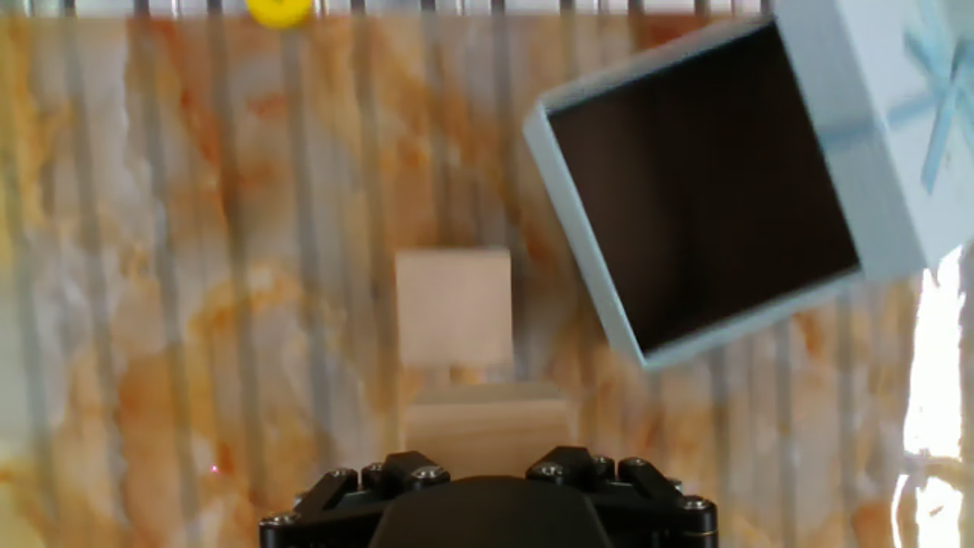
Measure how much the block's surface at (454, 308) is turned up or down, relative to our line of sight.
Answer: Down by 7 degrees.
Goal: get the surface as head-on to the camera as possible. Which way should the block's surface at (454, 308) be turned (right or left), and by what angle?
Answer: 0 degrees.
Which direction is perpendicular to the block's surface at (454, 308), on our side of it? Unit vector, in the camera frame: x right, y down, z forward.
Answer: (0.05, 0.07, -1.00)
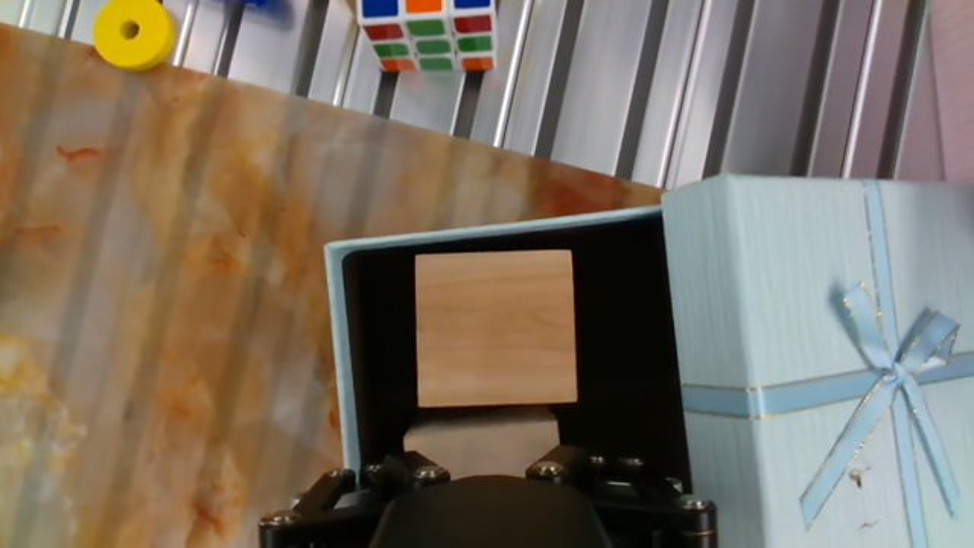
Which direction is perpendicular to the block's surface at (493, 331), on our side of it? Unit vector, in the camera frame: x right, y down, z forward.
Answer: (-0.03, -0.05, -1.00)
